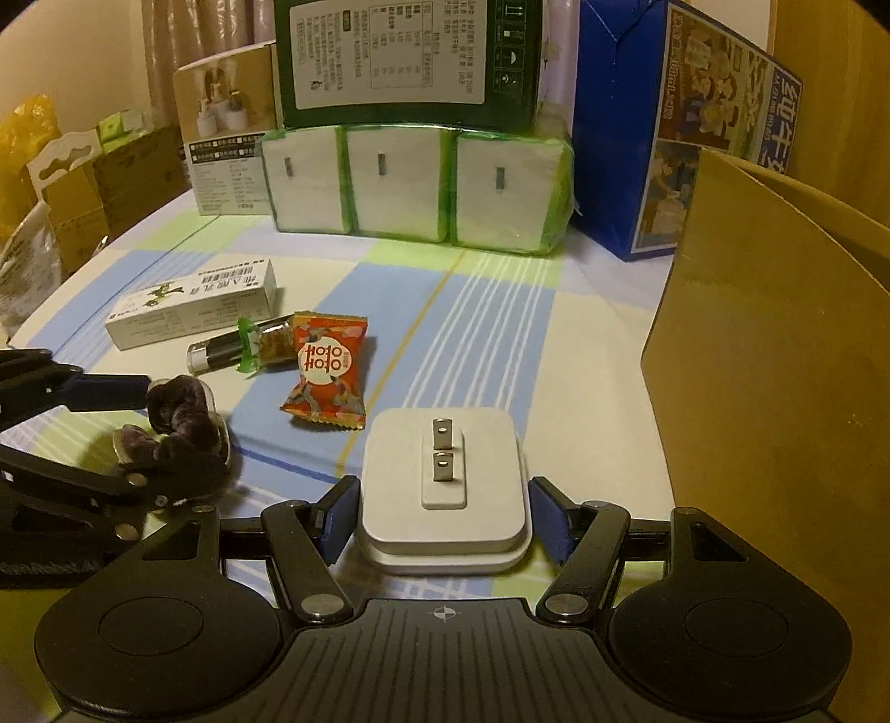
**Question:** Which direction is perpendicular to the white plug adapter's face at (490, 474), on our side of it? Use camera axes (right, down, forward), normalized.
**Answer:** [0.00, -0.71, -0.71]

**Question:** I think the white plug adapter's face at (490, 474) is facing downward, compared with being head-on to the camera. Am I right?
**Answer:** Nope

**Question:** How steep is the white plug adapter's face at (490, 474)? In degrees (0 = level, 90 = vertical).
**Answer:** 2°

